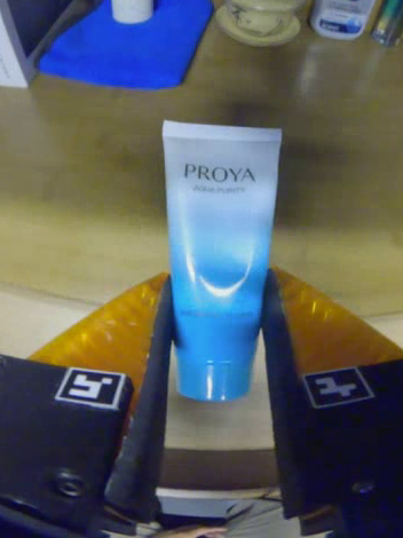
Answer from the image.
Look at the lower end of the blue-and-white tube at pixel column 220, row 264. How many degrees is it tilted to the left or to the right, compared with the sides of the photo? left by 2°
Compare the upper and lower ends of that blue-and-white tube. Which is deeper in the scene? lower
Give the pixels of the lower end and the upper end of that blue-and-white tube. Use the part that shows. column 216, row 402 and column 225, row 121
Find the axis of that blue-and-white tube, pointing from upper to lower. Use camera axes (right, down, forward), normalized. [-0.01, 0.91, 0.41]
